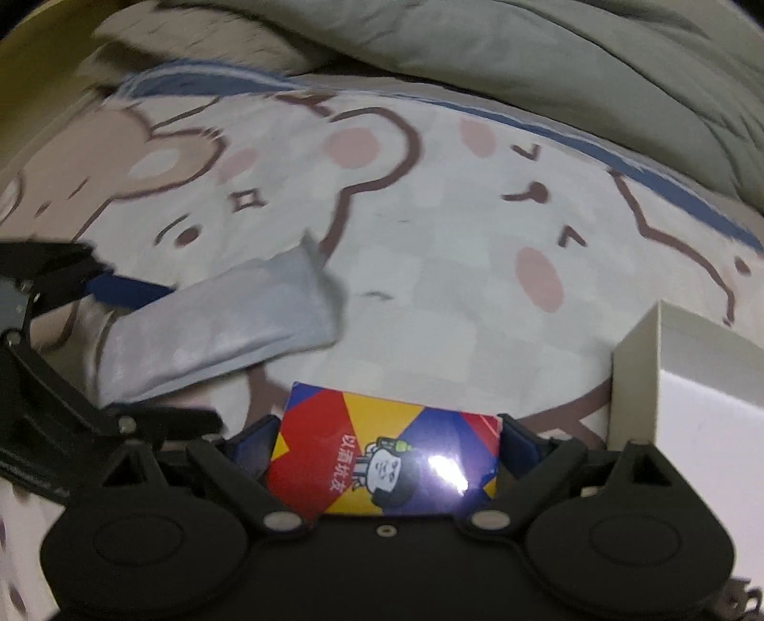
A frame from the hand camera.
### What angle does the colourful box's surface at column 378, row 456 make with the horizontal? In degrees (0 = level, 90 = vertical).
1 degree

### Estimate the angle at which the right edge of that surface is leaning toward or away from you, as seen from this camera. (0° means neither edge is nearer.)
0 degrees

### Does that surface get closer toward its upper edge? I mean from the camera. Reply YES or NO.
NO

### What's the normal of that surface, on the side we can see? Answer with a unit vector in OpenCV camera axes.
(0.00, -0.53, -0.85)

